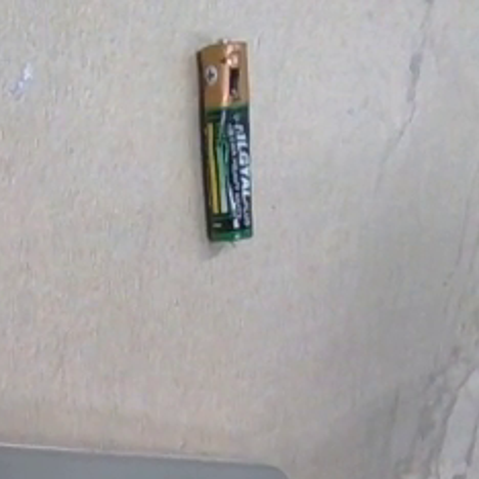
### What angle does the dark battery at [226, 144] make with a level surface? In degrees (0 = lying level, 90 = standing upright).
1°

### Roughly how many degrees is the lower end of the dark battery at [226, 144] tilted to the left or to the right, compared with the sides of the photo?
Right by 3°

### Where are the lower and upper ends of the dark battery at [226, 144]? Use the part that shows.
[232, 241] and [220, 40]

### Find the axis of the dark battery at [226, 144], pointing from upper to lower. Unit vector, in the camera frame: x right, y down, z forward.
x=0.09, y=0.99, z=0.07

